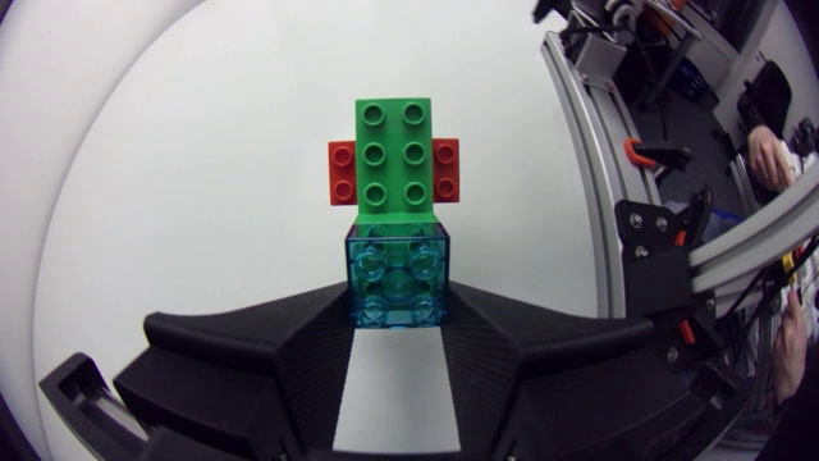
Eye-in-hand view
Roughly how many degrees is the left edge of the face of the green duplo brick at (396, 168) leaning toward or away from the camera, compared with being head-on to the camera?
away from the camera by 2 degrees
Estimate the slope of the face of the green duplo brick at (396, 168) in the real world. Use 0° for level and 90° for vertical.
29 degrees
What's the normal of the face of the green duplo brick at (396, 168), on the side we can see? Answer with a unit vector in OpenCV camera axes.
[0.01, 0.14, -0.99]
